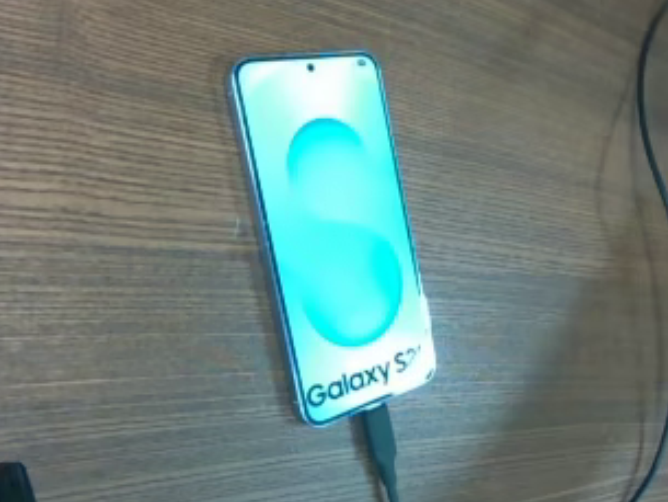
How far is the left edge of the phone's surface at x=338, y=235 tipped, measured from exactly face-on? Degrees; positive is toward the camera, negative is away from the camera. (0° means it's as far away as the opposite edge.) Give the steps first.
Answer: Normal (right, down, forward): x=0.52, y=-0.04, z=-0.85
Result: 32
